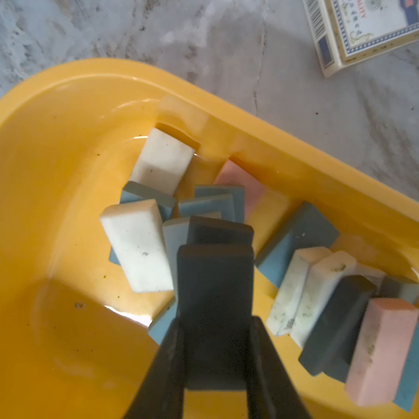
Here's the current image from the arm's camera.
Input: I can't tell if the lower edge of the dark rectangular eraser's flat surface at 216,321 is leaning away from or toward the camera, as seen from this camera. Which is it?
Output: away from the camera
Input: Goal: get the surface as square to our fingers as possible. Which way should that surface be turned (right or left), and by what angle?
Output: turn it 1° left
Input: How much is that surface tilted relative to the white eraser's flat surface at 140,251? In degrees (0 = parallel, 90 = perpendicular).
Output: 18°
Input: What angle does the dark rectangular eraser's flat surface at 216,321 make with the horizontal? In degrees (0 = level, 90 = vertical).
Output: 5°
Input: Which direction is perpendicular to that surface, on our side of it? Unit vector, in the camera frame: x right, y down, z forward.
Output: x=-0.02, y=0.24, z=-0.97
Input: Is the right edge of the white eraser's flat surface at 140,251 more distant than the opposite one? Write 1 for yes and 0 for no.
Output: 0
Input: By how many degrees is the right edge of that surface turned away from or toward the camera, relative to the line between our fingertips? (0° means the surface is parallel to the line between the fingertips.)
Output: 6° toward the camera
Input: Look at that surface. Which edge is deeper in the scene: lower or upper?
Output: the lower edge
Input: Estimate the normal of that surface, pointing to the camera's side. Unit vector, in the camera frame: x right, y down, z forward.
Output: x=-0.13, y=0.51, z=-0.85
